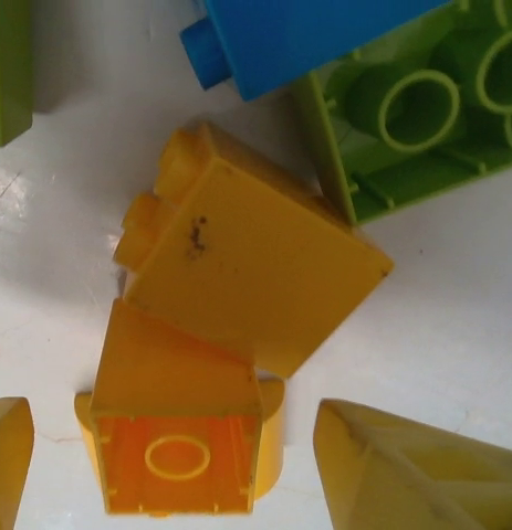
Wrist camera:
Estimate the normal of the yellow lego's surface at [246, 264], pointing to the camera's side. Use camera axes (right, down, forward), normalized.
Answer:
(0.15, 0.48, -0.86)
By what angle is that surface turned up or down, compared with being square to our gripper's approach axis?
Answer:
down by 2°
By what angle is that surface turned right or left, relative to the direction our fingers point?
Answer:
0°
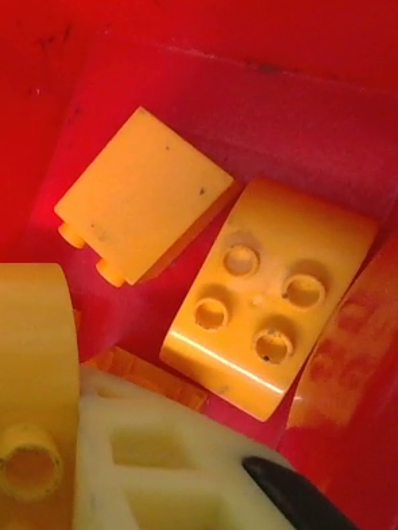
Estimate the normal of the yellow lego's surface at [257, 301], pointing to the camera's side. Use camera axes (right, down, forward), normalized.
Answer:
(-0.12, 0.02, -0.99)
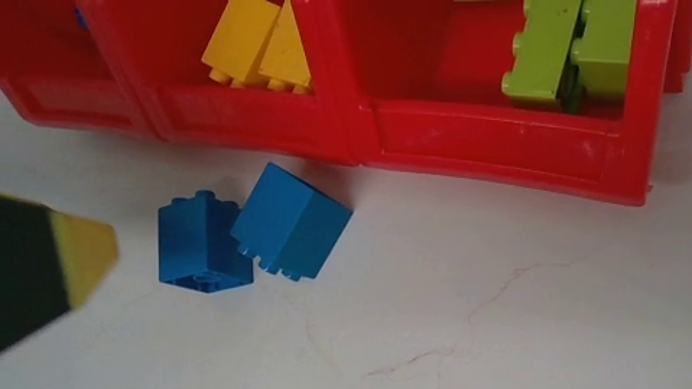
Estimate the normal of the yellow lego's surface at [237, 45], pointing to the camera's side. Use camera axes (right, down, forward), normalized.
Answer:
(-0.47, -0.34, -0.82)
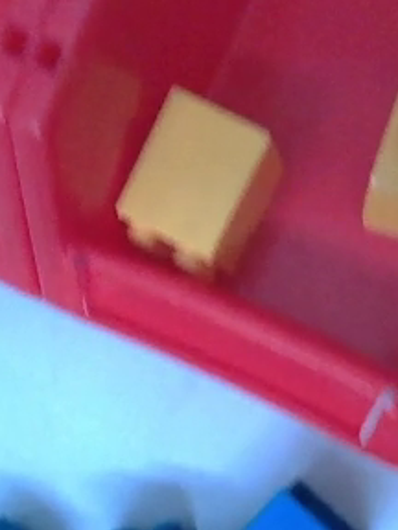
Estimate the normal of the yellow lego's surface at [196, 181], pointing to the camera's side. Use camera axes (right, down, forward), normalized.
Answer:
(-0.23, -0.18, -0.96)
